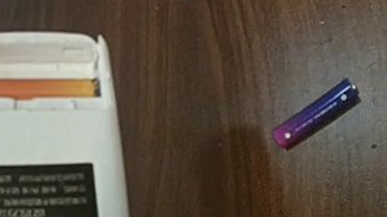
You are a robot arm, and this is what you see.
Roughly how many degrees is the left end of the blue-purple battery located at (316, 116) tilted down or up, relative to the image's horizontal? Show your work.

Ends: left (275, 143); right (357, 87)
Result: Down by 34°.

